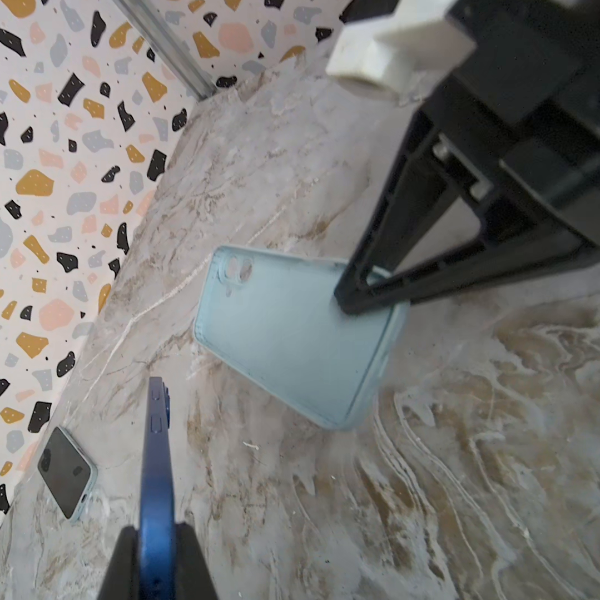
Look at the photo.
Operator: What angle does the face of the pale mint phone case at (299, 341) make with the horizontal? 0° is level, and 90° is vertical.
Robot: 16 deg
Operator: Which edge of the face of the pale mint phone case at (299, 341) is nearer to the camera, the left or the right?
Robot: Right
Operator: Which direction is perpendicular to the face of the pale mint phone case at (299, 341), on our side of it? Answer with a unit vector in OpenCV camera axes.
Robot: x=-0.63, y=-0.23, z=-0.74
